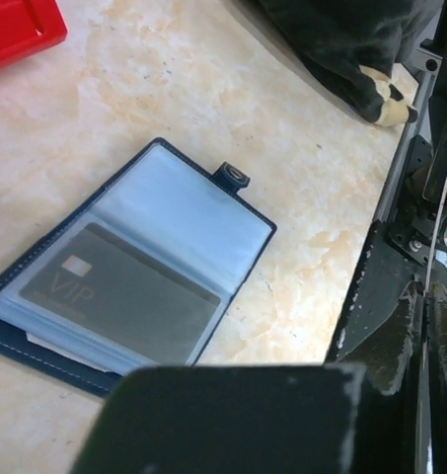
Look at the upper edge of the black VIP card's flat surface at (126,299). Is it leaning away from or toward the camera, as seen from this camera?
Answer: Away.
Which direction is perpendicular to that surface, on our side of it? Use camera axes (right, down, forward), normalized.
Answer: x=0.42, y=-0.39, z=-0.82
